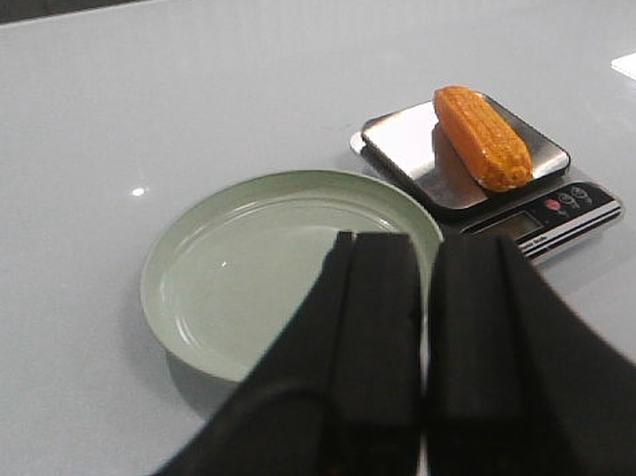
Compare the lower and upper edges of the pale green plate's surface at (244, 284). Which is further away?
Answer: Upper.
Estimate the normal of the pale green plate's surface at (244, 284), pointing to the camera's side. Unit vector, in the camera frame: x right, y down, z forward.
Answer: x=0.01, y=-0.74, z=-0.67
